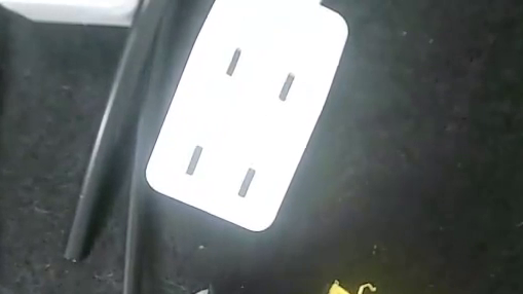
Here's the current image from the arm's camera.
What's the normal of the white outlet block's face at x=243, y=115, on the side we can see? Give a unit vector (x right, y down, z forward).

[0.07, -0.03, -1.00]

